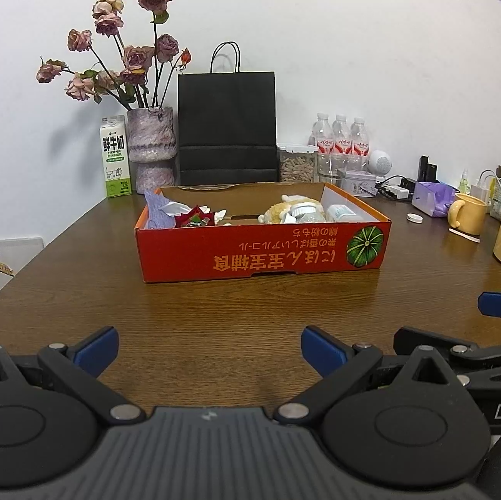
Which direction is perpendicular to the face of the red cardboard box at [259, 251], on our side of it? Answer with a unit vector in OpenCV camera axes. [0.17, 0.48, -0.86]
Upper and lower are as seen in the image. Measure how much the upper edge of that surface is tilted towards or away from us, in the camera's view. 29° towards
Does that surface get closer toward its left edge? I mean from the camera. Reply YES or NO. YES
